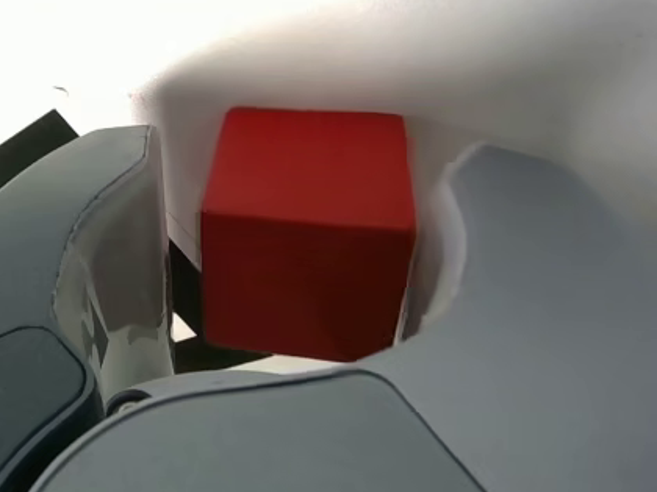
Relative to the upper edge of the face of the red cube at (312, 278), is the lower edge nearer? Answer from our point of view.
No

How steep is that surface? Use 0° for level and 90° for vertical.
7°

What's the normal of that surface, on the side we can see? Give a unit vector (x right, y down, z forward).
(-0.06, 0.58, -0.81)

